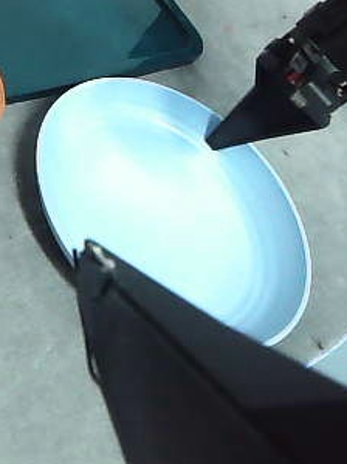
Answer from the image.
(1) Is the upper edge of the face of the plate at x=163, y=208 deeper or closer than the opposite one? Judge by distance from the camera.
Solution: deeper
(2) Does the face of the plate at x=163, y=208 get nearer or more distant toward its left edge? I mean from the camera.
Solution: nearer
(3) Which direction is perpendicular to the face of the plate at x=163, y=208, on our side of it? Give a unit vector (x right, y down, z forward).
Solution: (0.58, -0.45, -0.68)
